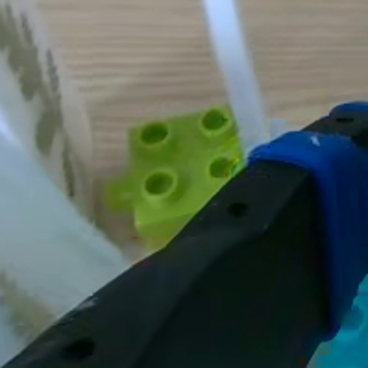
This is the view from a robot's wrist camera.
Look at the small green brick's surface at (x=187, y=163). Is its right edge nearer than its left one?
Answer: yes
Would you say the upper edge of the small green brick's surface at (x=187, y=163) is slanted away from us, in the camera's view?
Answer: yes
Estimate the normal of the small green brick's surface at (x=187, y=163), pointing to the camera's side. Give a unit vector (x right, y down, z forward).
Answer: x=-0.20, y=-0.52, z=-0.83
